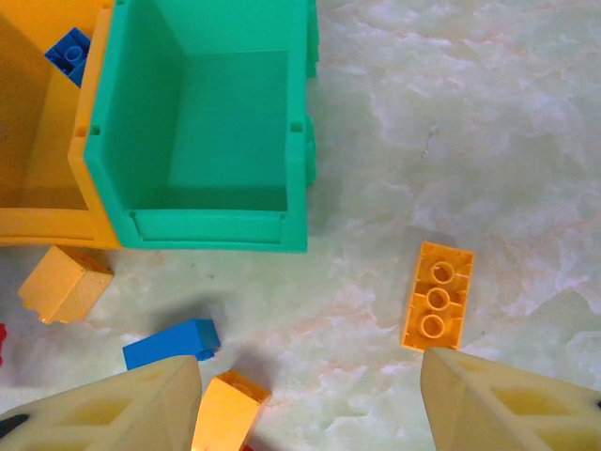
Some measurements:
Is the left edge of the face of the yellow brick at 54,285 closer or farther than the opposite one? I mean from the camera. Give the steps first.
Normal (right, down, forward): (-0.12, -0.25, -0.96)
Result: Farther.
